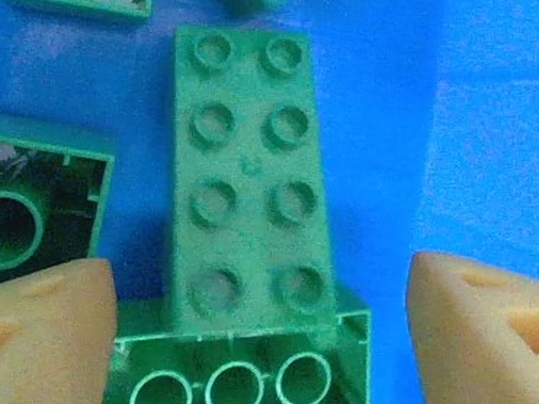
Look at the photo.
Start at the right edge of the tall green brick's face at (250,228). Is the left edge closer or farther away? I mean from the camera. Closer.
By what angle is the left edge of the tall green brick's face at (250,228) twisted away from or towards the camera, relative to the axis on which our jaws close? Towards the camera by 16°.
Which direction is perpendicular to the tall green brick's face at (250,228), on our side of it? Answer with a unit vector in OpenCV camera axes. (0.28, -0.12, -0.95)
